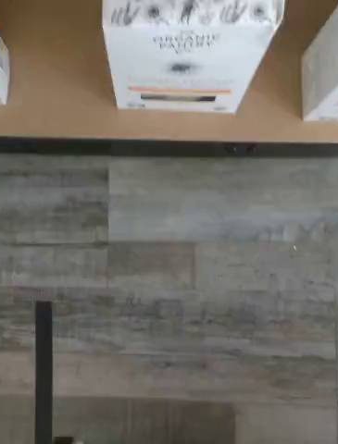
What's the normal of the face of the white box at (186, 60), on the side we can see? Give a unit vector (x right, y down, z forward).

[-0.02, 0.99, -0.13]

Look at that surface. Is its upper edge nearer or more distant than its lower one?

Nearer

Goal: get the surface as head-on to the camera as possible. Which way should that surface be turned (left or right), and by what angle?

0 deg

